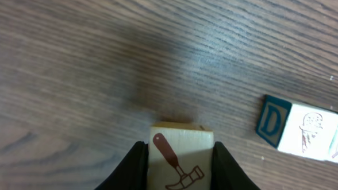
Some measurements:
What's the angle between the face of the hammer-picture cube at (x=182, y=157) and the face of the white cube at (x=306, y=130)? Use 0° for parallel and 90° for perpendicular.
6°
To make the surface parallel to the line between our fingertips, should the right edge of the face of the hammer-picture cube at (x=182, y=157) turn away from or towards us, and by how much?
turn it 1° towards us
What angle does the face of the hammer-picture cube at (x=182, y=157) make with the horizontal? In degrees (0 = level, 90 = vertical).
7°
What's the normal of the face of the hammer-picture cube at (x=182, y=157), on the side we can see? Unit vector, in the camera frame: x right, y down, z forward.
x=-0.01, y=0.04, z=-1.00
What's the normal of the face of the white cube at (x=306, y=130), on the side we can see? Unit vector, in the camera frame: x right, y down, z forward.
x=-0.01, y=0.15, z=-0.99
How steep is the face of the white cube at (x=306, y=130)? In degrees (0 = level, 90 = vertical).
2°
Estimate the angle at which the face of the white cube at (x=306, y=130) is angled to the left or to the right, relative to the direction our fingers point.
1° right
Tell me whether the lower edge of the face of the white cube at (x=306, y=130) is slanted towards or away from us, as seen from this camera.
away
